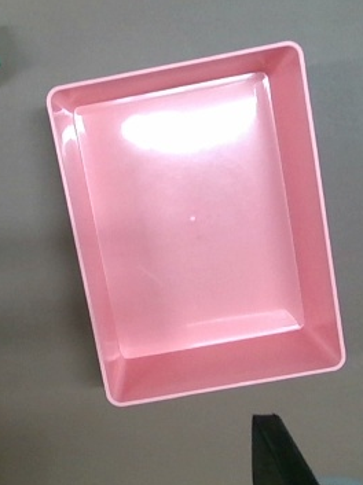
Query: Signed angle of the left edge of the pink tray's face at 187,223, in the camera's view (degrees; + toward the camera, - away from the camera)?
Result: 4
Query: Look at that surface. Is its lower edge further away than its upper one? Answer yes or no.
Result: Yes
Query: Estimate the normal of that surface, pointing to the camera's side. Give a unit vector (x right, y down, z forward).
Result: x=0.05, y=0.18, z=-0.98
